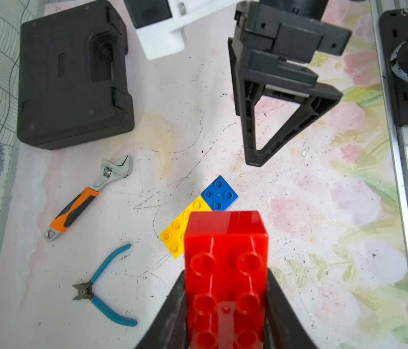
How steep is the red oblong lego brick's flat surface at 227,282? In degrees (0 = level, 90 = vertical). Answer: 18°
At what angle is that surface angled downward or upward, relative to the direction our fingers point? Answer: Up by 19°
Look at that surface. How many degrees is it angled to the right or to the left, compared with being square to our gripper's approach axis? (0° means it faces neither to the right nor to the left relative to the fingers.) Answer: Left by 3°
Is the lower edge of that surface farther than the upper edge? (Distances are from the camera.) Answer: Yes
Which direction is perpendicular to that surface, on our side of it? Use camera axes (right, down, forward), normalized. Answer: [-0.15, 0.15, -0.98]
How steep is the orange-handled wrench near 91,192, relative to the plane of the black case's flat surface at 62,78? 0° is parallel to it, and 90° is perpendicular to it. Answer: 1°
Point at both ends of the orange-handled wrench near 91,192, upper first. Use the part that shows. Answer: 128,155 and 44,239
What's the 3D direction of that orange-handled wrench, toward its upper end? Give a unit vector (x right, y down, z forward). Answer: [0.71, -0.70, -0.03]
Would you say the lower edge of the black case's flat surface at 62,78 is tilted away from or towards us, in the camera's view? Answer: Towards
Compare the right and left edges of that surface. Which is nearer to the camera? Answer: Right
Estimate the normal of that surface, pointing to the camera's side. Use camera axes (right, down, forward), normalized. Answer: [-0.21, -0.15, -0.96]
